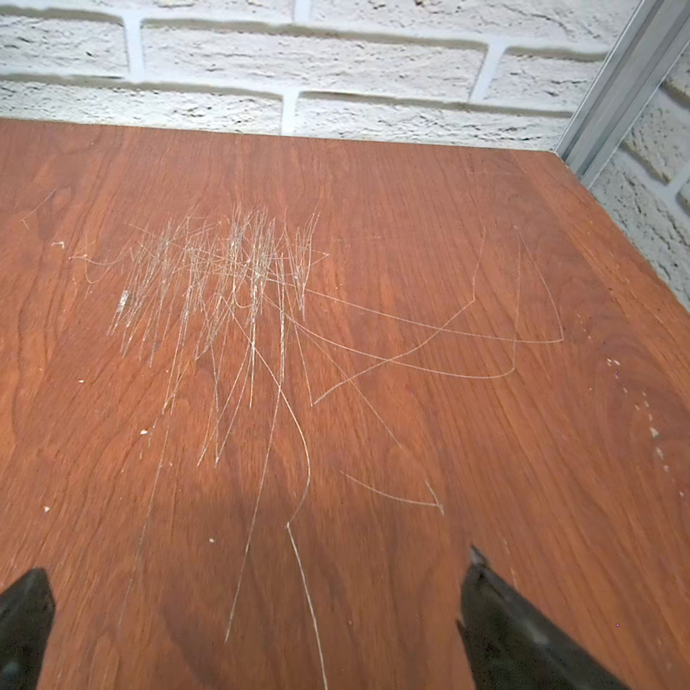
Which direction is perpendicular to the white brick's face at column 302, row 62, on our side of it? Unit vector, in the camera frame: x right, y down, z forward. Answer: x=0.11, y=0.72, z=-0.68
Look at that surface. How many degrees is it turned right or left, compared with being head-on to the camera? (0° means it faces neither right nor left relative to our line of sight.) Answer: right by 3 degrees
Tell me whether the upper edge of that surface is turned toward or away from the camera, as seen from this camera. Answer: toward
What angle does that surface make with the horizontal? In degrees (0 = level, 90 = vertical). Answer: 87 degrees
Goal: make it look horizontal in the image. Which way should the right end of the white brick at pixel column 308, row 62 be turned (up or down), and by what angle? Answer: turn it up by 5 degrees
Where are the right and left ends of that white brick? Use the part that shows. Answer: column 477, row 77 and column 143, row 48
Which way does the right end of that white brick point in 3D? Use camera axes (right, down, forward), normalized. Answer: x=0.97, y=0.06, z=0.22
